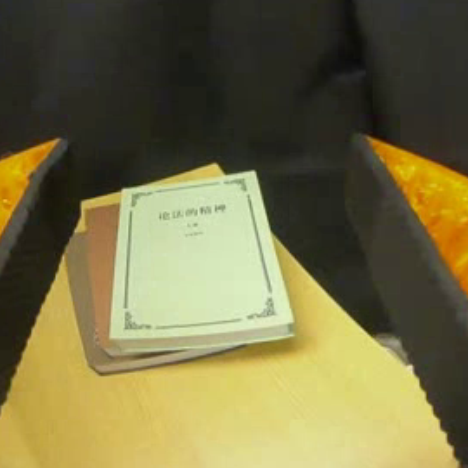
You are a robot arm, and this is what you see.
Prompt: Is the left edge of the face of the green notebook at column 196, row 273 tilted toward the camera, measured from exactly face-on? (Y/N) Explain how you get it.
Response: Normal (right, down, forward): (-0.19, -0.53, -0.82)
Result: N

